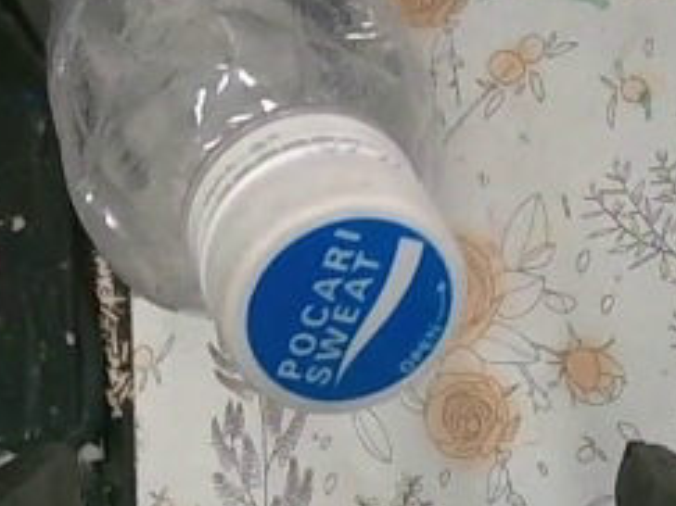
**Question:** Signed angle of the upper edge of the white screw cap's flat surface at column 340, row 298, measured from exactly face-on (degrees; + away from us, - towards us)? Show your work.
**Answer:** Normal (right, down, forward): [0.25, 0.45, -0.85]
Result: -30

